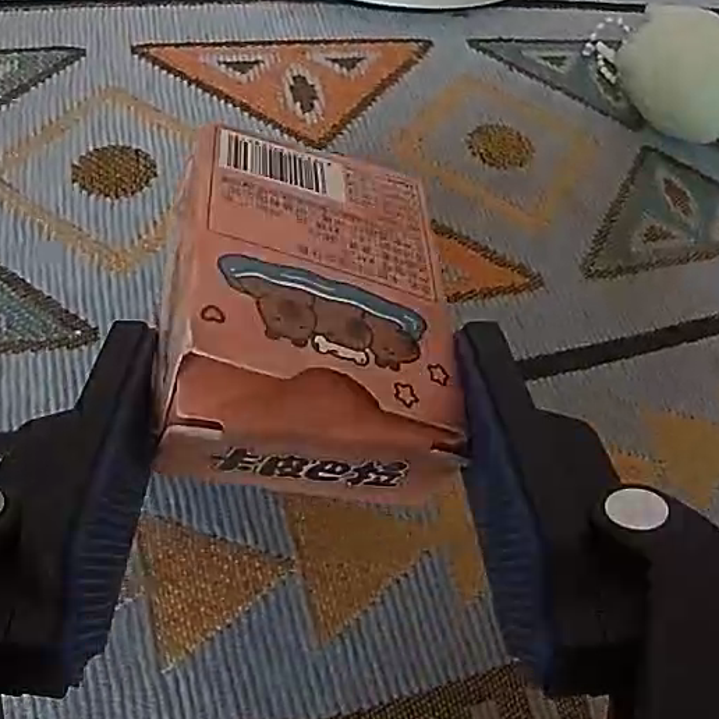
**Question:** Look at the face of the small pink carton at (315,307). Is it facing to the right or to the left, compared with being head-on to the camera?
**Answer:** to the right

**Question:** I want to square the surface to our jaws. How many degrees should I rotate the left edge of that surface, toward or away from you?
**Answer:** turn it 16° away from me

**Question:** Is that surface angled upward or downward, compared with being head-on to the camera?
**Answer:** upward

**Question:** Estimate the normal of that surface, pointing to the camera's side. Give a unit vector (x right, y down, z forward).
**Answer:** [0.35, -0.50, -0.79]

